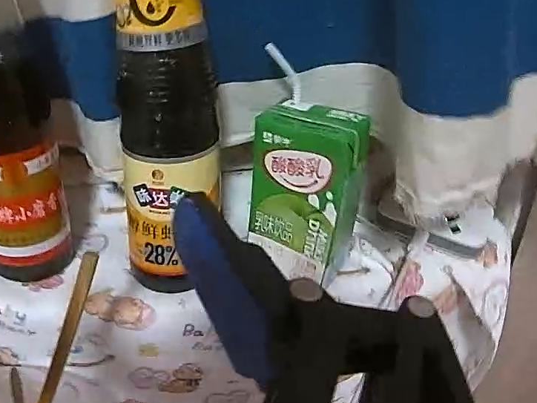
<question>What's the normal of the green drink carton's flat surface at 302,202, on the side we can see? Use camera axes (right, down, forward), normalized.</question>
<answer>x=-0.54, y=0.40, z=-0.73</answer>
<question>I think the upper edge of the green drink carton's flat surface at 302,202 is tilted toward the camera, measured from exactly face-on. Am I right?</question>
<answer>yep</answer>
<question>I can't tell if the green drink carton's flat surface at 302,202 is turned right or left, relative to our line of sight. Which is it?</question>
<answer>left</answer>
